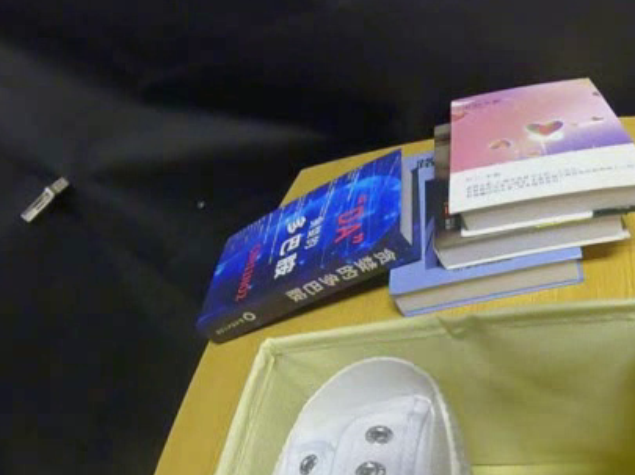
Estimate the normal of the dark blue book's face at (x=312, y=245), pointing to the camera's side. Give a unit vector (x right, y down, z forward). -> [-0.63, -0.62, -0.46]
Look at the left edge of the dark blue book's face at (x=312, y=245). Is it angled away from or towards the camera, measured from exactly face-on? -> Away from the camera.
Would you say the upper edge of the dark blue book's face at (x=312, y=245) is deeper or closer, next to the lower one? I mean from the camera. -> Deeper.
